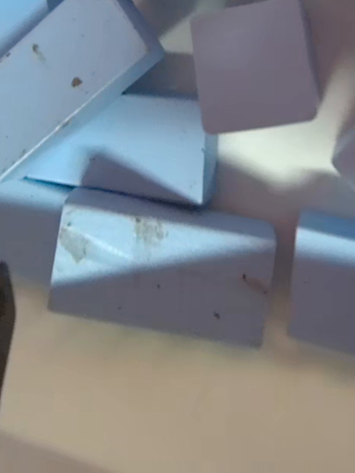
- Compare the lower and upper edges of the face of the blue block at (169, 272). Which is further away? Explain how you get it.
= Normal (right, down, forward): [-0.06, 0.33, -0.94]
Result: Lower
